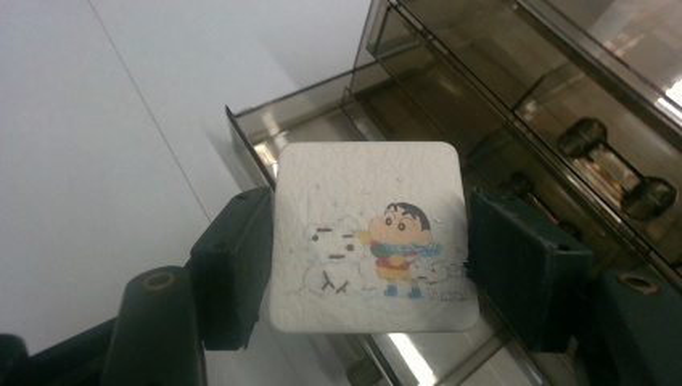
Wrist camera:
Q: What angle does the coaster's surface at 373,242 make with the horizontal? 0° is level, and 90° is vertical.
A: 12°
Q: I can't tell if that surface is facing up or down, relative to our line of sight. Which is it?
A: up
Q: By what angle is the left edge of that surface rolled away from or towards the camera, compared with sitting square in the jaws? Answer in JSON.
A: {"direction": "away", "degrees": 1}
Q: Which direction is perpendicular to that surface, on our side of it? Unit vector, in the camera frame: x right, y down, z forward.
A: x=-0.01, y=-0.35, z=-0.94
